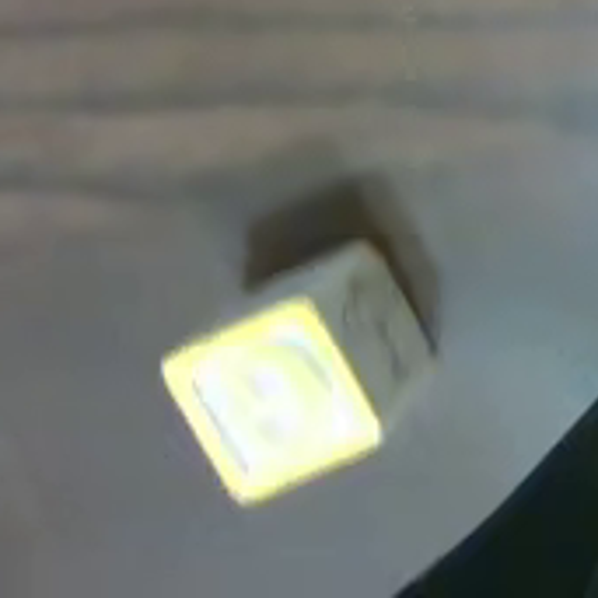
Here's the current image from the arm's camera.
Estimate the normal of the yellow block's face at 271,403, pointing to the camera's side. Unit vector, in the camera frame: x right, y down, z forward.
[-0.38, 0.36, -0.85]
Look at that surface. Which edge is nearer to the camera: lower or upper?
upper
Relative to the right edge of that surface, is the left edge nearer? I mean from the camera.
no
